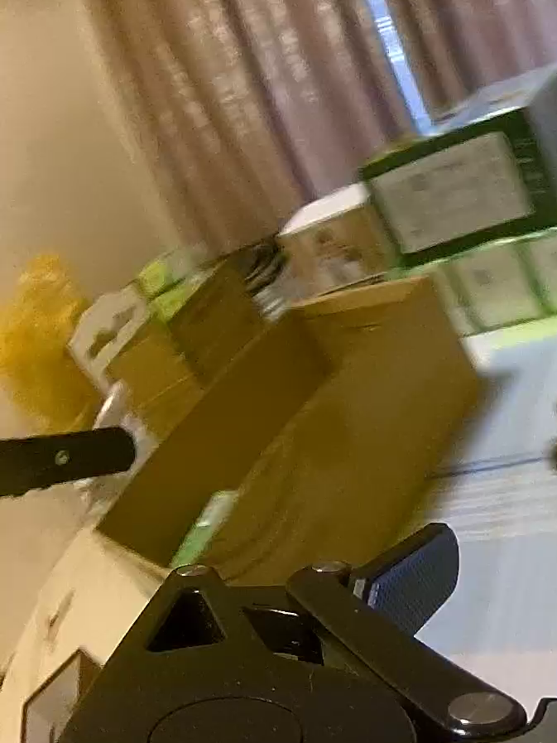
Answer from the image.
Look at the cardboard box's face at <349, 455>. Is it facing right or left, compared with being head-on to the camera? Right.
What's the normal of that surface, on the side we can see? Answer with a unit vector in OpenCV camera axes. x=0.57, y=-0.05, z=-0.82
